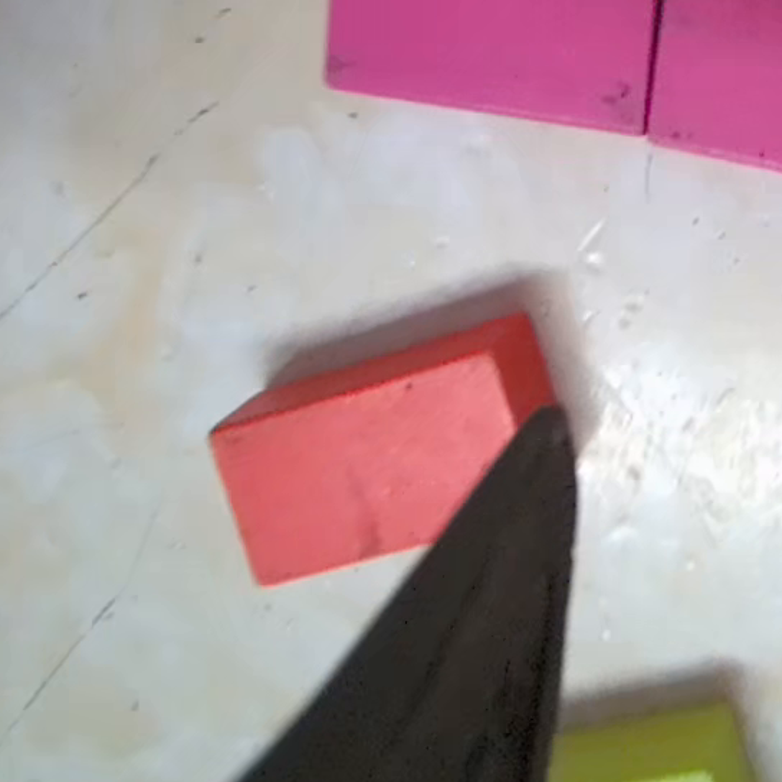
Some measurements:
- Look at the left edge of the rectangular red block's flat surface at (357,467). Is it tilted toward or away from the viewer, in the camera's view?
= away from the viewer
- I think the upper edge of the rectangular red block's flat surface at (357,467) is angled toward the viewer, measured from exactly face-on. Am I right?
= yes
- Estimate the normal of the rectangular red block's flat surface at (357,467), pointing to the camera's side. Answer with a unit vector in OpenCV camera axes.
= x=-0.48, y=0.43, z=-0.76
